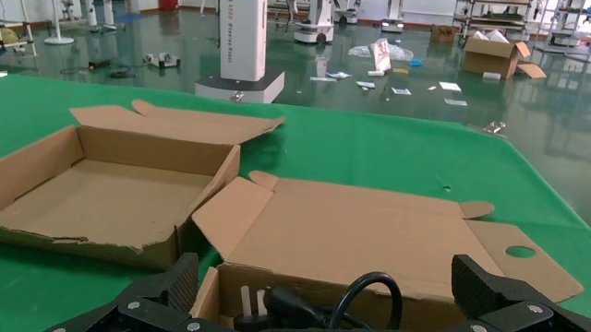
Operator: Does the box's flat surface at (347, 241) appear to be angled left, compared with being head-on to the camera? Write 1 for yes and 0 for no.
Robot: 0
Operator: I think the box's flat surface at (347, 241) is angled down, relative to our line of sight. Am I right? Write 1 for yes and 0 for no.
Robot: 0
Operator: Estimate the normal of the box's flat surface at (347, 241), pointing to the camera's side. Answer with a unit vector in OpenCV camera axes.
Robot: (0.10, -0.95, -0.29)
